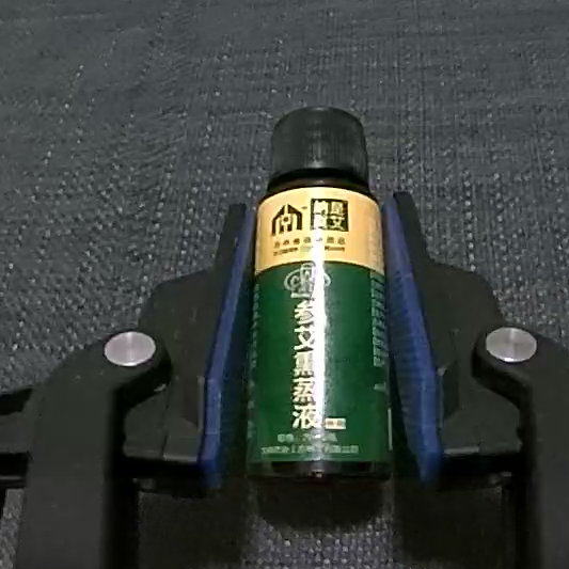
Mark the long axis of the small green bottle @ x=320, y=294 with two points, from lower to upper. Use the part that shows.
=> x=320, y=478 and x=319, y=109
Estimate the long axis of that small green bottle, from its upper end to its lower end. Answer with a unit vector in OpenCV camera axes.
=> (-0.02, 0.95, -0.32)
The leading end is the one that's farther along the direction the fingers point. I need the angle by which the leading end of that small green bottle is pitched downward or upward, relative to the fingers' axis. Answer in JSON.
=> {"direction": "up", "degrees": 36}
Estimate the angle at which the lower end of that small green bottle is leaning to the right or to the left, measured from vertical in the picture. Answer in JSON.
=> {"direction": "none", "degrees": 0}
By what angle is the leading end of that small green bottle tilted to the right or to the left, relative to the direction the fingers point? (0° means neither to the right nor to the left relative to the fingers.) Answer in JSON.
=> {"direction": "none", "degrees": 0}
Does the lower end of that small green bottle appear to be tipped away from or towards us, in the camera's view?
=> towards
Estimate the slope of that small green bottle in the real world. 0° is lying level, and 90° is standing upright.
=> 7°
